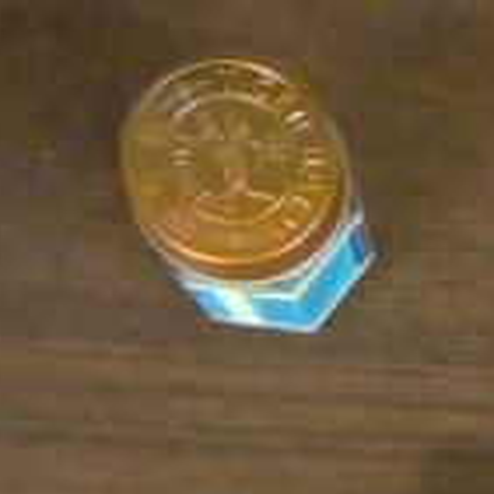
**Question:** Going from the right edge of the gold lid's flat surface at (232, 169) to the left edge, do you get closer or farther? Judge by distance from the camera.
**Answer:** farther

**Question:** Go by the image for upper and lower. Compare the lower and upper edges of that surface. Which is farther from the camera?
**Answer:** the upper edge

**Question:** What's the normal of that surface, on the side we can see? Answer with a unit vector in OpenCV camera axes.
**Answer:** [-0.17, -0.25, -0.95]

